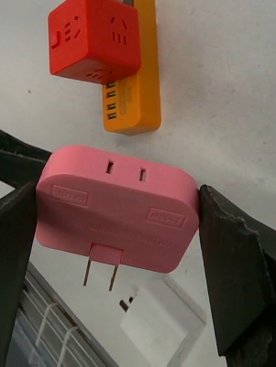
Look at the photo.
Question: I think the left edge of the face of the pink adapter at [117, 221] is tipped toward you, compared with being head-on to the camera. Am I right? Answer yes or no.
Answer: no

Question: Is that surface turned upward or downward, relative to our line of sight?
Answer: downward

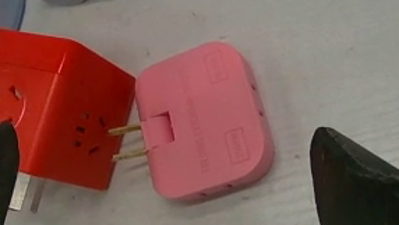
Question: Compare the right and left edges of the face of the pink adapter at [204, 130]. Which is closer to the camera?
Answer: the right edge

